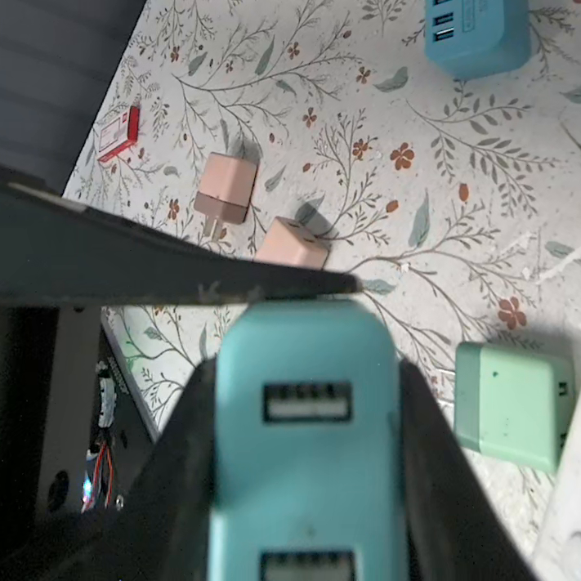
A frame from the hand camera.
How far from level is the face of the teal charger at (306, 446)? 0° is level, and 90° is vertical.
45 degrees.
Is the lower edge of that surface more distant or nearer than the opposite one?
More distant.
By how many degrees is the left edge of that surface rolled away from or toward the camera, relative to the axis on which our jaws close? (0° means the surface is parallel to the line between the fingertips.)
Away from the camera by 1 degree.
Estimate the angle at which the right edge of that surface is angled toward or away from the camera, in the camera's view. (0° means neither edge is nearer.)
0 degrees.
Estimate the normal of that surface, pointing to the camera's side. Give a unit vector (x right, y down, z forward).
[-0.03, 0.08, -1.00]
